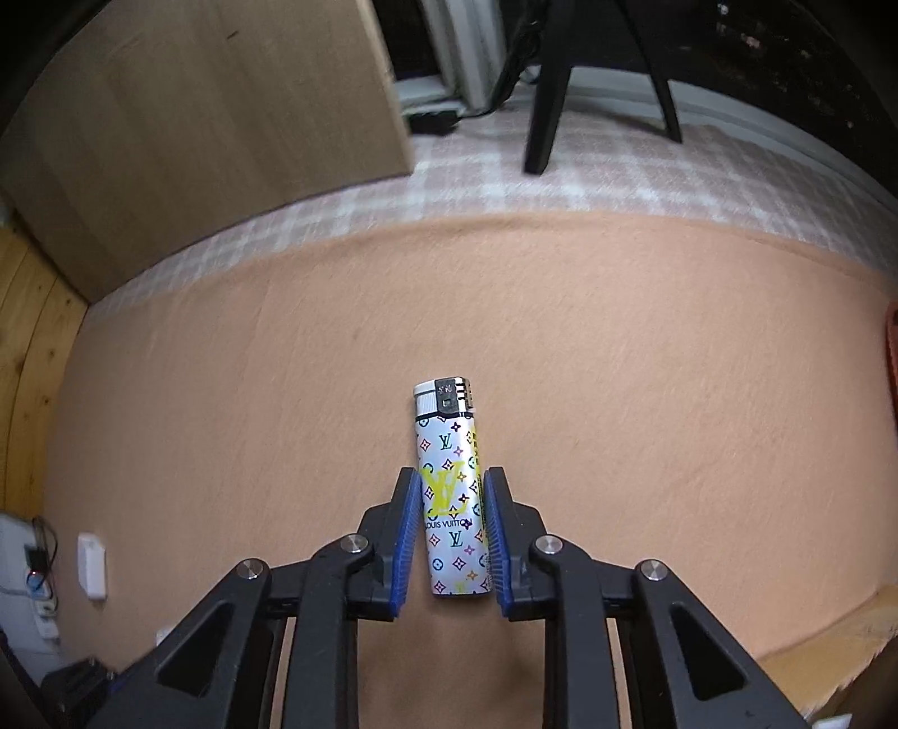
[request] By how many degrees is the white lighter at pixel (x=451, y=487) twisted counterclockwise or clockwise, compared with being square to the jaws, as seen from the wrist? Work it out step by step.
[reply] Ends: upper (x=439, y=378); lower (x=463, y=595)
Axis, lower to upper (right, down, forward): (-0.11, -0.90, 0.41)
Fingers: (0.00, -0.19, 0.98)
Result: counterclockwise by 8°
